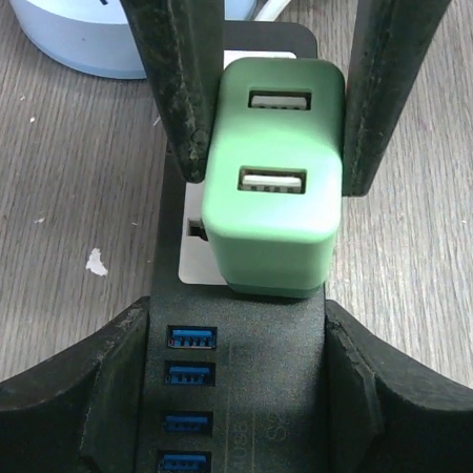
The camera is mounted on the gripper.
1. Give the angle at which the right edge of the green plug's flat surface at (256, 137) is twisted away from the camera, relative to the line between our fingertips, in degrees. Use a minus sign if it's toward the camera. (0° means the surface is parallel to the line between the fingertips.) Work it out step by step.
Normal (right, down, forward): x=-0.09, y=-0.34, z=-0.94
Line between the fingertips: x=1.00, y=0.00, z=-0.01
Result: -4
